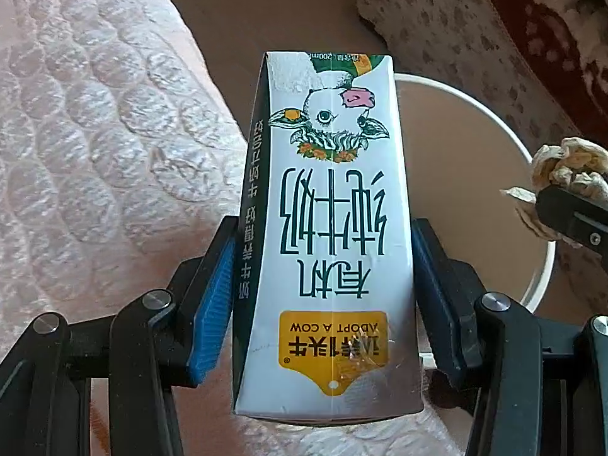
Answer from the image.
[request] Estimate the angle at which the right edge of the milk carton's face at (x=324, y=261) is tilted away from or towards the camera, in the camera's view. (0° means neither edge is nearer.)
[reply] Away by 3°.
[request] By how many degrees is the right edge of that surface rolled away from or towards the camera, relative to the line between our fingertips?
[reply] Away by 2°.
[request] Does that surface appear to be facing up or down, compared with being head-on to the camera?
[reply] Up.
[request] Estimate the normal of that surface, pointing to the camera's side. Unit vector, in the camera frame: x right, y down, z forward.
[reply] [-0.01, -0.30, -0.95]
